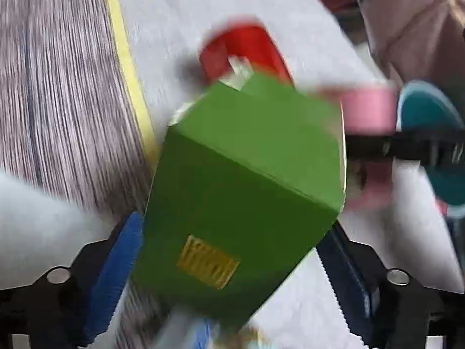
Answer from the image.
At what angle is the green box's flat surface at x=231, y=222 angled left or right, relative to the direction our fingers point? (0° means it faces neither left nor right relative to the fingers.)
left by 18°
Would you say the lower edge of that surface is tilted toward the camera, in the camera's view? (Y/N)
N
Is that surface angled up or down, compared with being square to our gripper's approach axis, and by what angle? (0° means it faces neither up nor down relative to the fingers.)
down by 12°
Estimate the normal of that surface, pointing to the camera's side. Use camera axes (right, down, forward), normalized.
x=-0.29, y=0.54, z=-0.79
